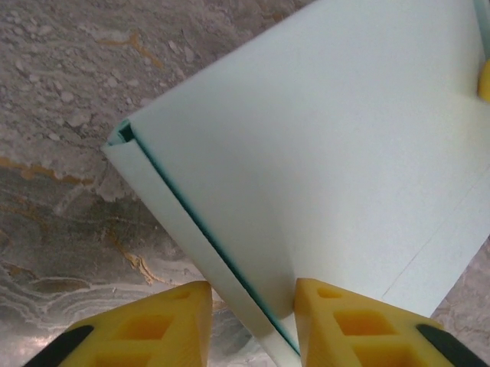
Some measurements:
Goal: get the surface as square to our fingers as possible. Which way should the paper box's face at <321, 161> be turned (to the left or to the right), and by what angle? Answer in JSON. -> {"turn": "left", "degrees": 29}
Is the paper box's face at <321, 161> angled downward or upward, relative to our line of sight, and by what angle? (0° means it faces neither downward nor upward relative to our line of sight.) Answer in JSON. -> {"direction": "down", "degrees": 1}
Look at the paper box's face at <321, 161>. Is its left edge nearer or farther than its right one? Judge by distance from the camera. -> Nearer
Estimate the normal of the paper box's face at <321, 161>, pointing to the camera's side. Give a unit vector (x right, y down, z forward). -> [0.44, 0.08, -0.90]
